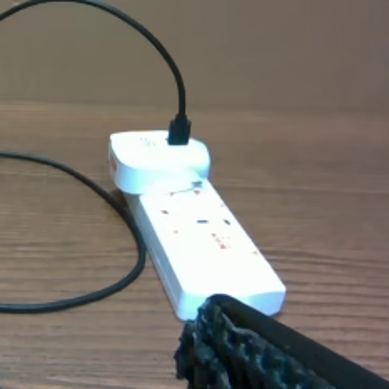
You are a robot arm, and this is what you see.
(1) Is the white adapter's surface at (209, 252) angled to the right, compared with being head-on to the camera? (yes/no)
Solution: yes
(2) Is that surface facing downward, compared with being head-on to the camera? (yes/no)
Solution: no
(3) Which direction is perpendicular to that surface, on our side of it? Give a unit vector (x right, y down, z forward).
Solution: x=0.18, y=-0.82, z=-0.54
